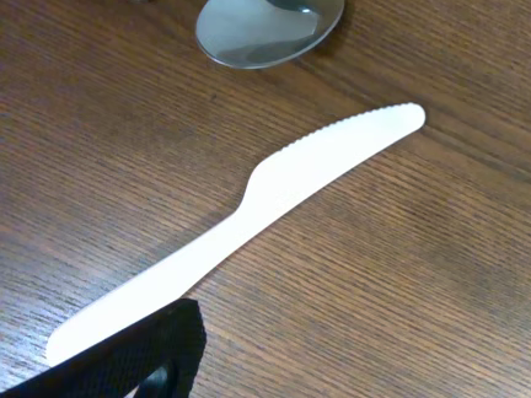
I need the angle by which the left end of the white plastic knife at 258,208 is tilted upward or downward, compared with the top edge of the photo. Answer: 37 degrees down
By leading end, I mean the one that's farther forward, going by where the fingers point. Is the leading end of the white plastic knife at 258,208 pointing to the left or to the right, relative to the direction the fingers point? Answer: right
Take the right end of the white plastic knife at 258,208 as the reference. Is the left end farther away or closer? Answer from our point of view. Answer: farther away
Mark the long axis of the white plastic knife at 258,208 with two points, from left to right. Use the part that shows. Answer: 50,365 and 411,92
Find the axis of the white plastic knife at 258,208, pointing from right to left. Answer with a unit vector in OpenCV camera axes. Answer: [-0.76, 0.60, 0.26]
